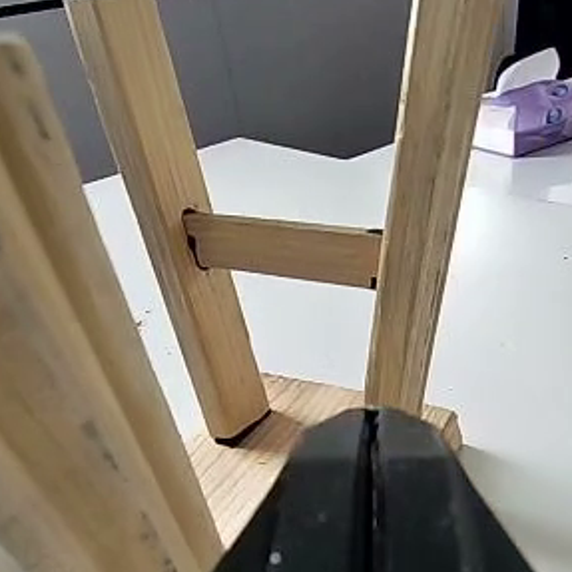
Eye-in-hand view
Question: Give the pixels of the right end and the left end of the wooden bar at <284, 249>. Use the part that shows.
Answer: <379, 259> and <183, 238>

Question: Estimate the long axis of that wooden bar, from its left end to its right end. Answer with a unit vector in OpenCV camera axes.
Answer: [0.86, 0.10, -0.50]

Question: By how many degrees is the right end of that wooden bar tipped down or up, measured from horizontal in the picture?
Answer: Down by 6 degrees.

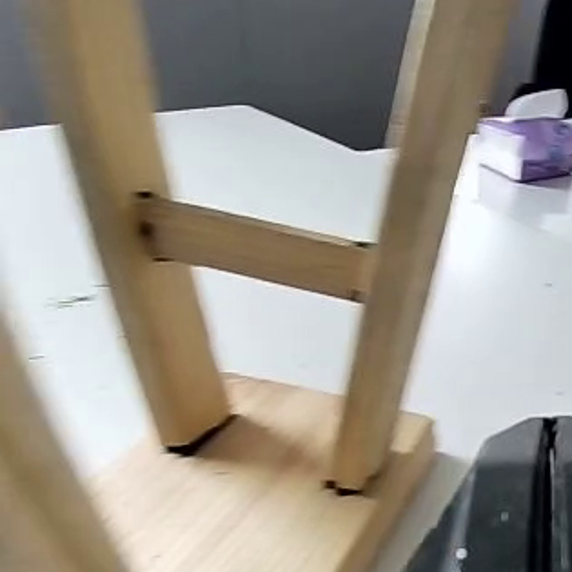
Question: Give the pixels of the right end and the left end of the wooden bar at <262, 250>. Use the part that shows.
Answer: <368, 273> and <136, 223>

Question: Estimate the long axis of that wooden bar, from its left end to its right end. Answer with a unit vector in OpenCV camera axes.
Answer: [0.87, 0.17, -0.46]

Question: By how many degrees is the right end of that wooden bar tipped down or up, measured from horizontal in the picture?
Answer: Down by 12 degrees.

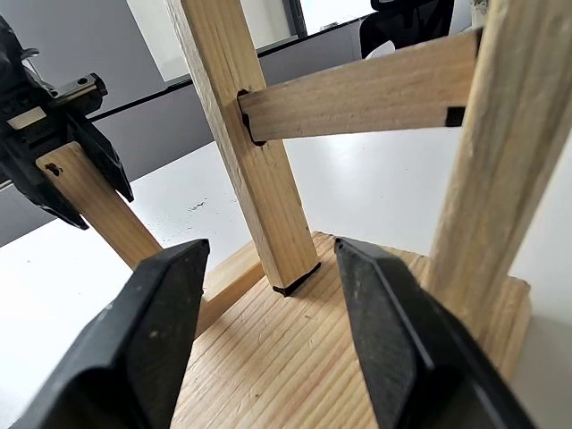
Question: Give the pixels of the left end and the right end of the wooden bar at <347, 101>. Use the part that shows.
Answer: <243, 120> and <477, 77>

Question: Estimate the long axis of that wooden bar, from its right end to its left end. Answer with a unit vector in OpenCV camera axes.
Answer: [-0.64, -0.17, 0.75]

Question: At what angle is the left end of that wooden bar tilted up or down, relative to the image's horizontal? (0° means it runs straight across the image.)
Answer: Down by 10 degrees.

